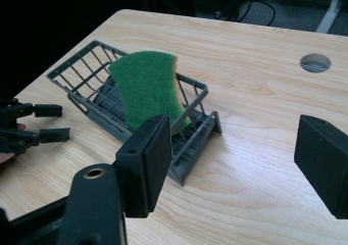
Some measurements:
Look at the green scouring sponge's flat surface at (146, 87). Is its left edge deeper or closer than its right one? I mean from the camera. Deeper.
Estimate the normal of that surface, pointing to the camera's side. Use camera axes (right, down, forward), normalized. [-0.30, 0.20, -0.93]
